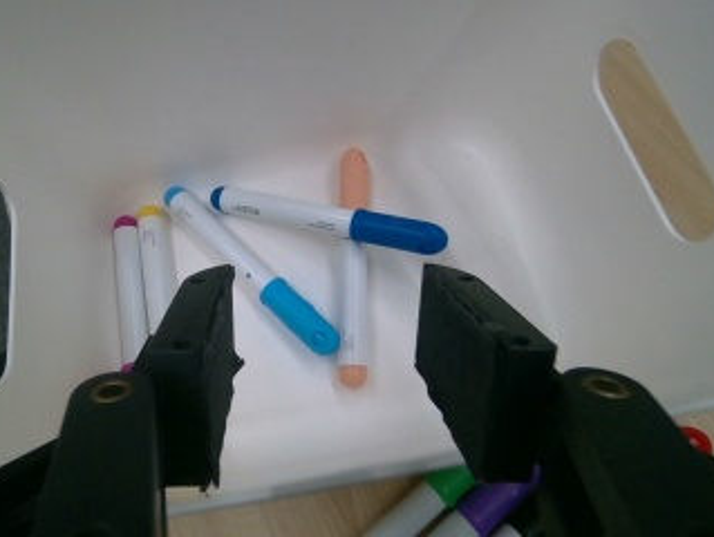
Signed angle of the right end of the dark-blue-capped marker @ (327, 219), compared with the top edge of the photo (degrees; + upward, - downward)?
-11
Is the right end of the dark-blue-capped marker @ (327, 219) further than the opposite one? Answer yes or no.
no
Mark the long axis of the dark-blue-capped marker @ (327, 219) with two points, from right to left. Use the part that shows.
(447, 242) and (211, 197)
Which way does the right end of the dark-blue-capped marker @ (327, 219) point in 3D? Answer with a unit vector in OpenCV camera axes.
(0.92, 0.22, -0.34)
